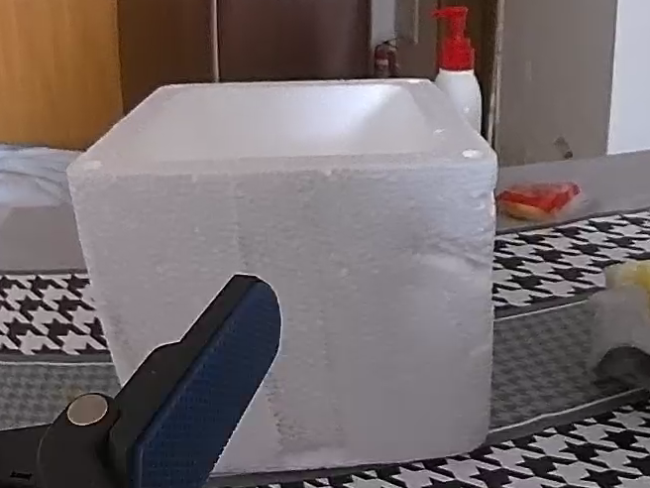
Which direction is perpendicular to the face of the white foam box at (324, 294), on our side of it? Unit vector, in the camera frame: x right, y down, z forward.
x=0.09, y=0.44, z=-0.90
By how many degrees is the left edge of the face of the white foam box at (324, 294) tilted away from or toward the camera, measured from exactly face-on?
6 deg toward the camera
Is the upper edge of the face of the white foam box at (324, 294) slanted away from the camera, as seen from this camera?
no
